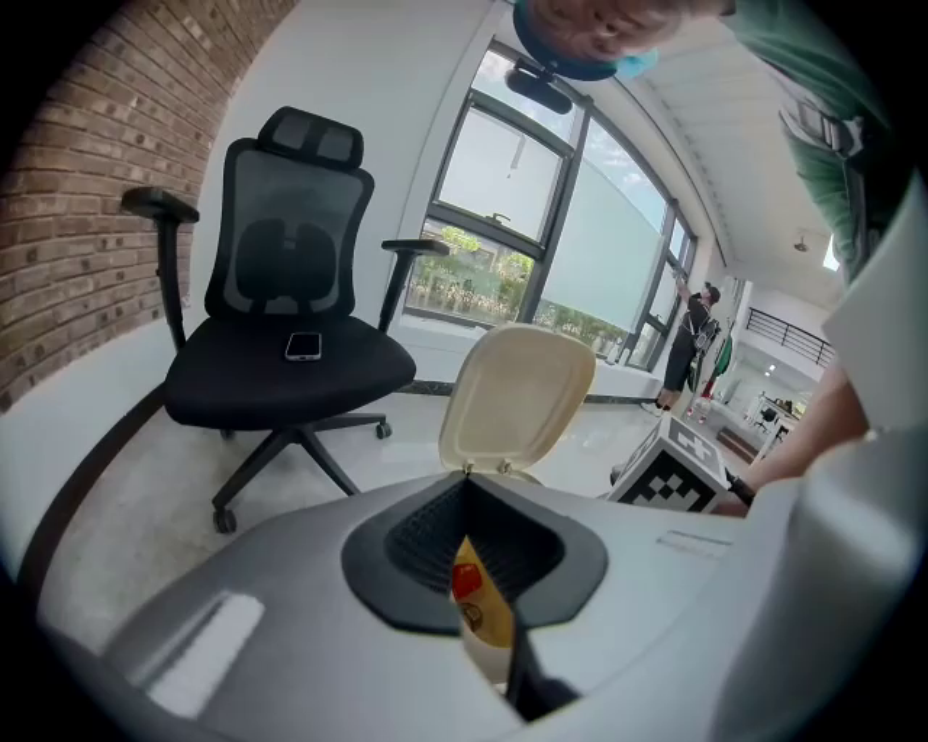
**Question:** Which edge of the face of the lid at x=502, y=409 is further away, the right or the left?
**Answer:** The right edge.

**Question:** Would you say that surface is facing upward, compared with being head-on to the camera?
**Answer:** Nope.

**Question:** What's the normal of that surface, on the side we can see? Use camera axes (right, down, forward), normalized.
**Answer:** x=0.22, y=0.50, z=-0.84

